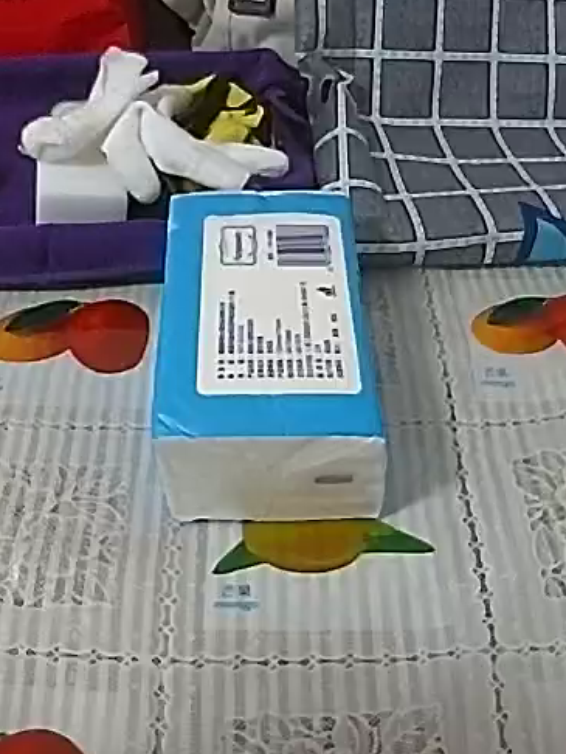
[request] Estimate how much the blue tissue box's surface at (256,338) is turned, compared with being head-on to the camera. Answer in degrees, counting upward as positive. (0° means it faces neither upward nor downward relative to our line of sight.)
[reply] 45
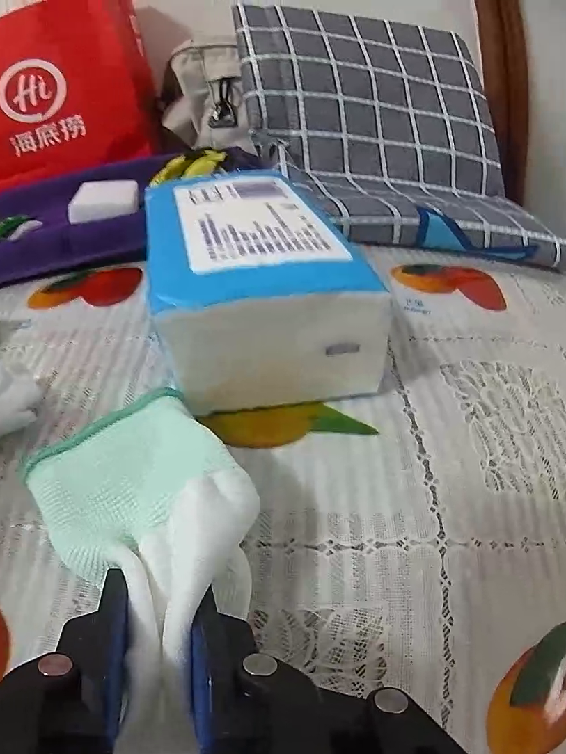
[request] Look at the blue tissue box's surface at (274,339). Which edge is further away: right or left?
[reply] Right
